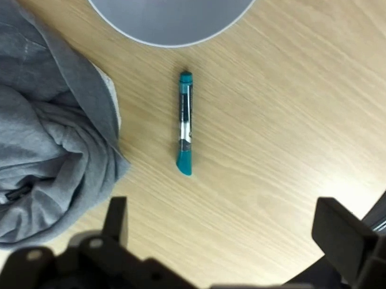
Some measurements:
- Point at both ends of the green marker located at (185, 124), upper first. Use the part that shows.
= (186, 70) and (184, 175)
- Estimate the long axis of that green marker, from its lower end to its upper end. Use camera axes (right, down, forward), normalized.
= x=0.03, y=-0.88, z=-0.47
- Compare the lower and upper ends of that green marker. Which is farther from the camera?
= the lower end
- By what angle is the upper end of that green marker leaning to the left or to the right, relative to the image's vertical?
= to the right by 1°
